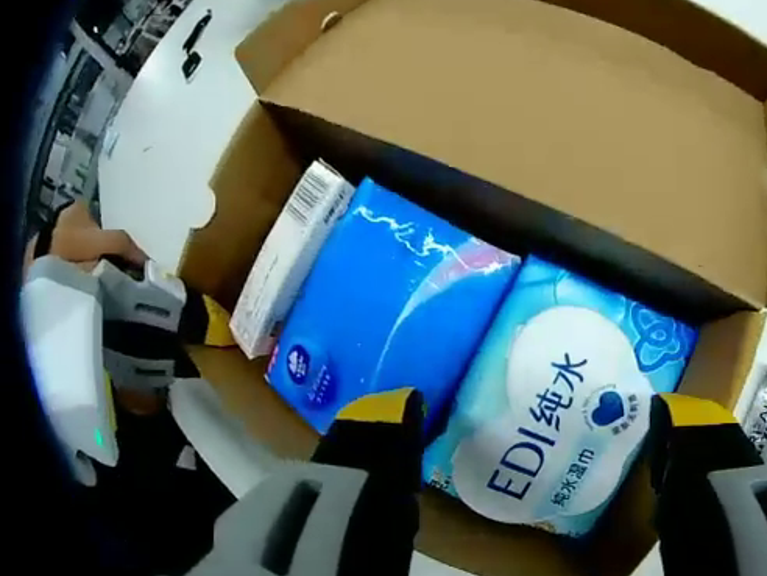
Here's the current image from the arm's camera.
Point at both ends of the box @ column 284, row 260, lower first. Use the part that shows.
column 246, row 355 and column 335, row 170

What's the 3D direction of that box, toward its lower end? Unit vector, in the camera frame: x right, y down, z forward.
x=-0.49, y=0.86, z=0.13

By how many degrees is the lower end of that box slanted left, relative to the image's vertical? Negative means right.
26

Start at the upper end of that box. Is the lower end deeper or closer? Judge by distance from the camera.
deeper

